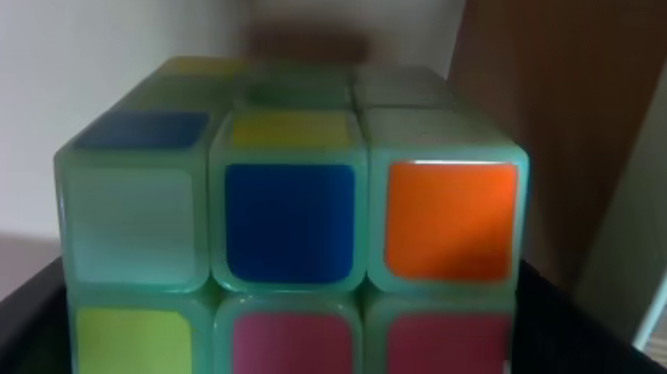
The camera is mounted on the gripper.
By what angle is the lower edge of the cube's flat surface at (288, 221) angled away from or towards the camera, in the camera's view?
Away from the camera by 32°

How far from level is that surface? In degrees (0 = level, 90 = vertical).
7°

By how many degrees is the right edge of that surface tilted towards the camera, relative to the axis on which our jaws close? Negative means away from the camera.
3

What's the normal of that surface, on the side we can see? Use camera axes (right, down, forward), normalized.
x=0.02, y=0.48, z=-0.88

